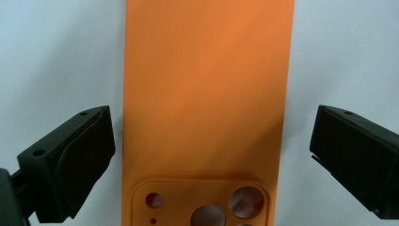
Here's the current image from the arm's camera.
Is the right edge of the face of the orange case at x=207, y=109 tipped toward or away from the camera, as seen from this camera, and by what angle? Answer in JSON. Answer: {"direction": "away", "degrees": 7}
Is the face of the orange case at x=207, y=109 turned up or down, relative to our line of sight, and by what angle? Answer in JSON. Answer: {"direction": "down", "degrees": 3}
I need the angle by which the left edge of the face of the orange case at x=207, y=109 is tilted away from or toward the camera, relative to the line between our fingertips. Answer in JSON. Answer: {"direction": "toward", "degrees": 4}
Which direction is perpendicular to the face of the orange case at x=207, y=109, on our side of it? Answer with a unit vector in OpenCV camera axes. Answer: x=0.08, y=0.08, z=-0.99
